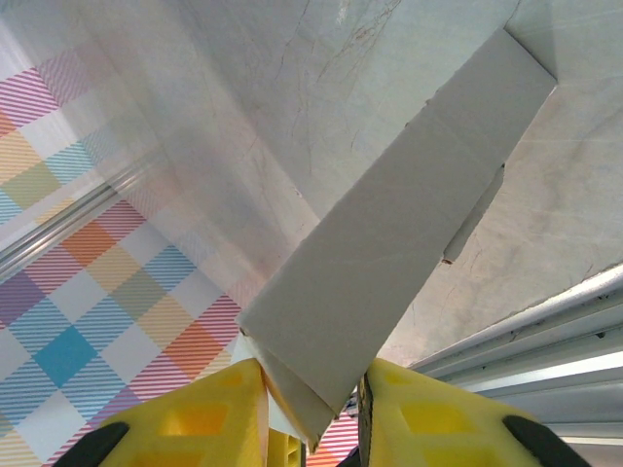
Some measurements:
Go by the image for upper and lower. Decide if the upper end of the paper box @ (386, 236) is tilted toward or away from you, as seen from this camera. away from me
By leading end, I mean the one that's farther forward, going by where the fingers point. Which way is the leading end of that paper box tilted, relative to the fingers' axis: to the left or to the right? to the right
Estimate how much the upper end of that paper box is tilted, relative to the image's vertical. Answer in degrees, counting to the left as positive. -37
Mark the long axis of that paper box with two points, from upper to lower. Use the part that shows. (527, 44) and (260, 404)
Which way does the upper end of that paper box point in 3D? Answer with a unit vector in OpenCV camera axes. x=0.60, y=-0.71, z=0.37
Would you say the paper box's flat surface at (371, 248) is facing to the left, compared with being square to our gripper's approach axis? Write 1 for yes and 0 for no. 0
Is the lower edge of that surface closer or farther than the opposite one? closer
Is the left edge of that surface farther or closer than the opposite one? closer
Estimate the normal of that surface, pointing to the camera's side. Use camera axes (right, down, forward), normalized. x=0.23, y=-0.28, z=-0.93
